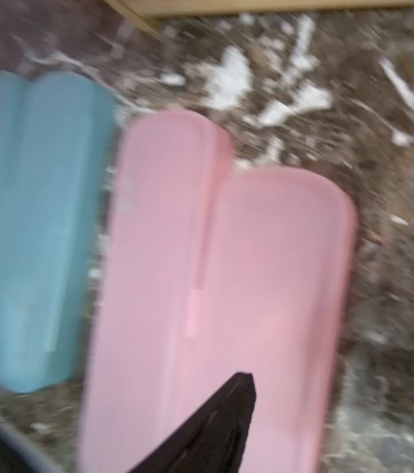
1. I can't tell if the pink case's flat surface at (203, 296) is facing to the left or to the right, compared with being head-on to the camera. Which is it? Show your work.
Normal (right, down, forward): [-0.73, -0.07, -0.68]
Result: to the left
